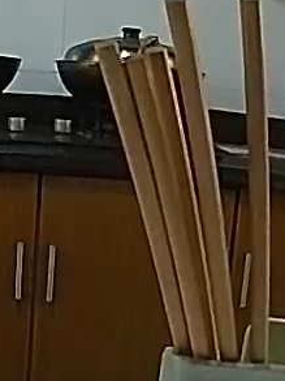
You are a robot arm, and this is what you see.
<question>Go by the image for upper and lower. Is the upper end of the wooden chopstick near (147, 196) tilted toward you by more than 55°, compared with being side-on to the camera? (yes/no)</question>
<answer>no</answer>
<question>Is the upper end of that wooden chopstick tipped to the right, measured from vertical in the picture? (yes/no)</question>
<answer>no</answer>
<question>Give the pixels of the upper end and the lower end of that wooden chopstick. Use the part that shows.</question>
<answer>(106, 41) and (182, 354)</answer>
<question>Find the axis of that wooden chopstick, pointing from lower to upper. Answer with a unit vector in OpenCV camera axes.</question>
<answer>[-0.20, -0.85, -0.48]</answer>
